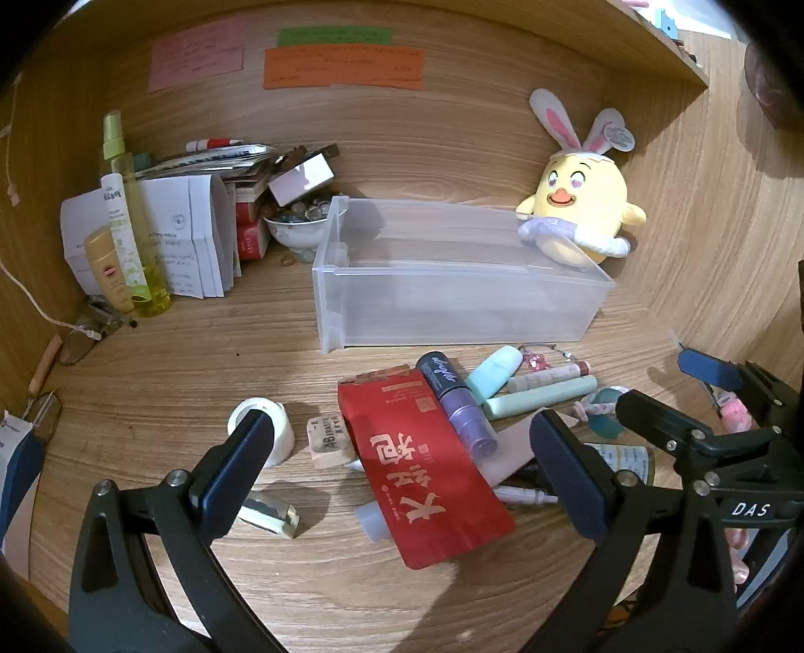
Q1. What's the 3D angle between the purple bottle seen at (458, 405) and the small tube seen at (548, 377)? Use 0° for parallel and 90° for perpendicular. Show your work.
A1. Ends: upper (429, 351); lower (487, 458)
Axis, lower to upper (right, down, forward): [-0.27, -0.53, 0.80]
Other ends: right (590, 366); left (506, 386)
Other axis, left to right: [0.97, -0.09, 0.21]
Result: 88°.

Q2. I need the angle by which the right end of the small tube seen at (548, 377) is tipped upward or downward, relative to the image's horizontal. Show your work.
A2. Ends: right (590, 366); left (506, 386)
Result: 13° upward.

